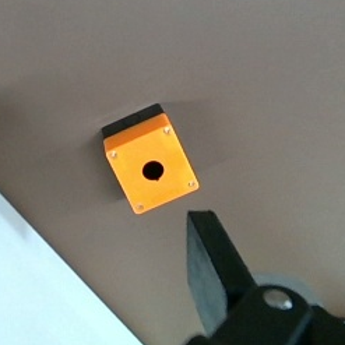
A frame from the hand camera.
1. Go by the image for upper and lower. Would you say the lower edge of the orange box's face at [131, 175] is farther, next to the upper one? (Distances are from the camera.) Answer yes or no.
Yes
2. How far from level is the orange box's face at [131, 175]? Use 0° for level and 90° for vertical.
1 deg
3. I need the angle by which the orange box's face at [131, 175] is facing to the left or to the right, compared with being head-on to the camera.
7 deg right
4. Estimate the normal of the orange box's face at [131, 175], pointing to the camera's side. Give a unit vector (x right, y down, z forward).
[0.18, 0.45, -0.87]
